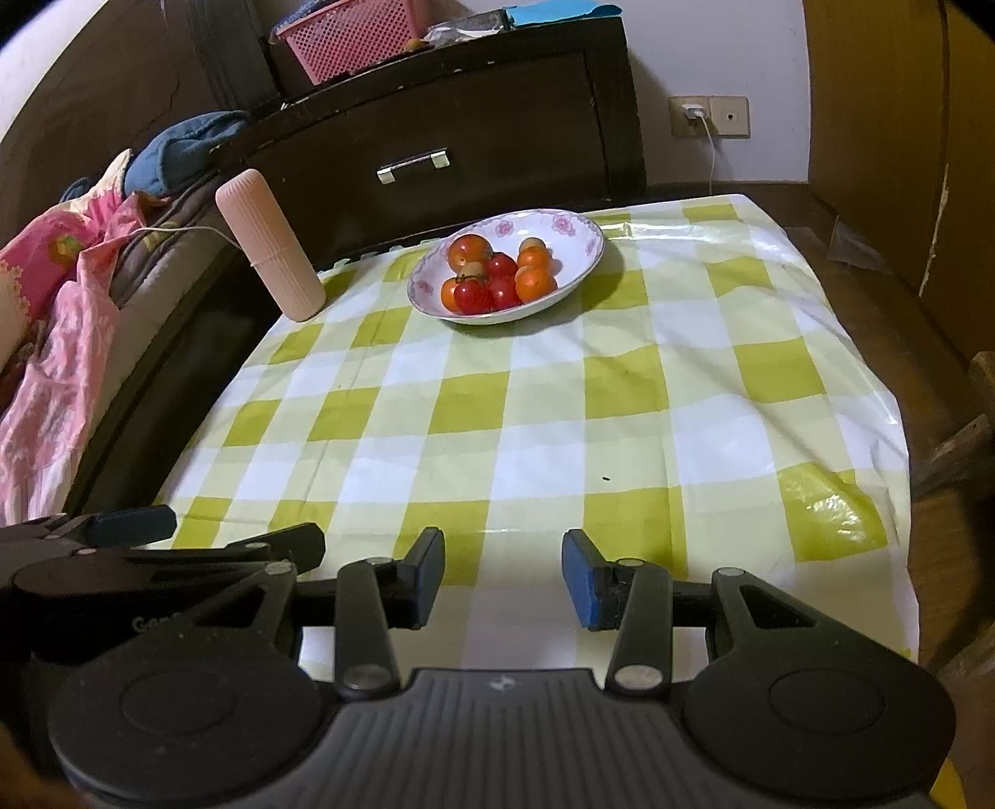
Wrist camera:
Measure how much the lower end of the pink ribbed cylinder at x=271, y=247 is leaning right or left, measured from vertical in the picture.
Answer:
right by 29 degrees
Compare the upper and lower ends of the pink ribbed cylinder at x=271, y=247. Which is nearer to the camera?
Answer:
the upper end
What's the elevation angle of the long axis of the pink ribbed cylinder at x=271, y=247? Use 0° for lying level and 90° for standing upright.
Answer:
87 degrees
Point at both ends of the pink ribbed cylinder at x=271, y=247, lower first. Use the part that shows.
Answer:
x=311, y=316 and x=234, y=177
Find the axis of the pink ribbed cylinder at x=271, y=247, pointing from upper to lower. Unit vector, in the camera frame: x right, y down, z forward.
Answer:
x=0.26, y=0.68, z=0.68
